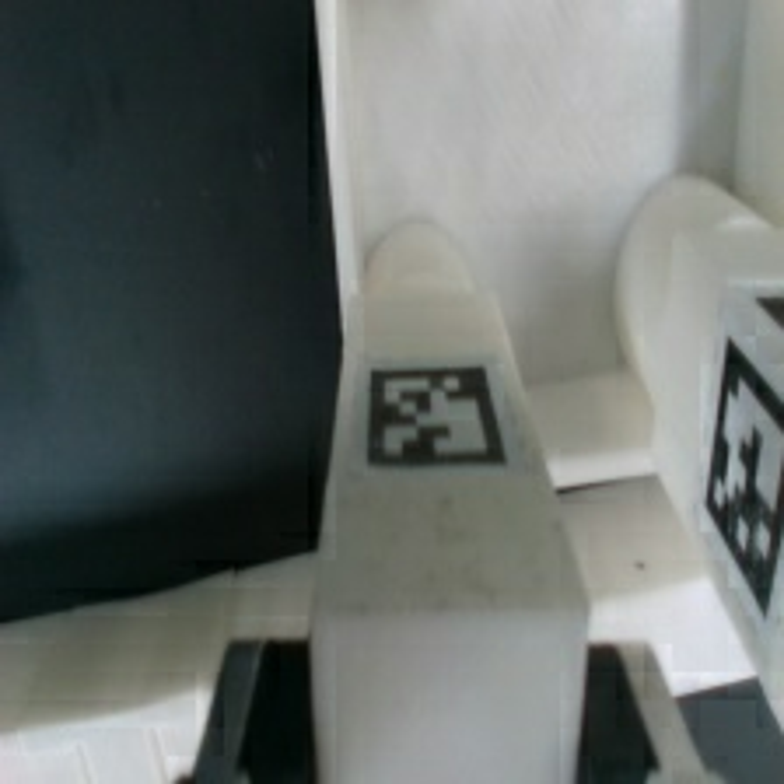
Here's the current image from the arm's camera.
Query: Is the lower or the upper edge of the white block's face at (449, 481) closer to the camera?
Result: The lower edge.
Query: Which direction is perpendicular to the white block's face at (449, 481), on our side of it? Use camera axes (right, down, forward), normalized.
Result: [-0.02, -0.88, -0.47]
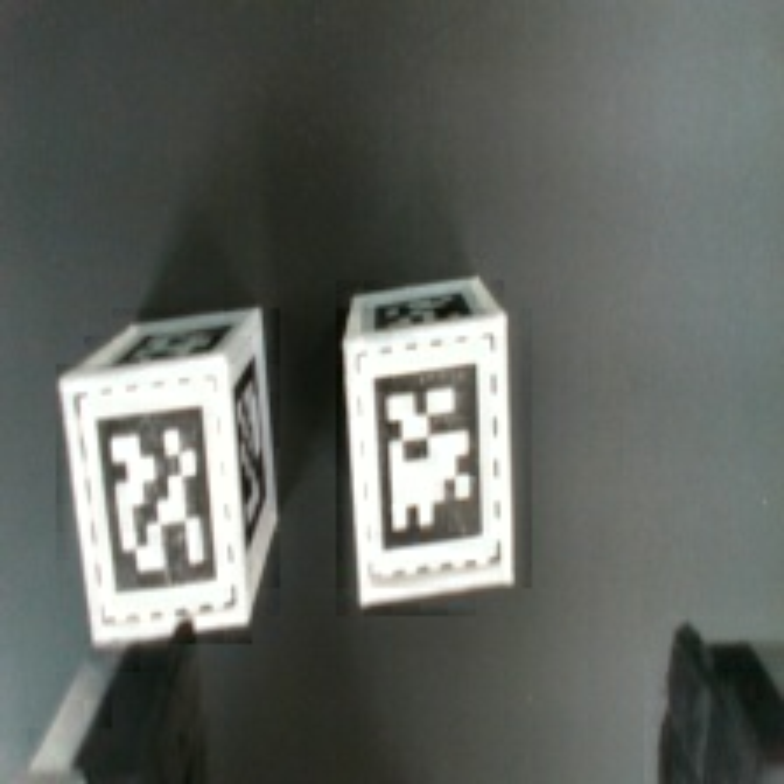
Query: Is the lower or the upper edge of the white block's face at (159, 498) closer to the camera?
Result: The upper edge.
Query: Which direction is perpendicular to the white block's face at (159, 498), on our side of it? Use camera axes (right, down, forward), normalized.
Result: [0.02, 0.23, -0.97]
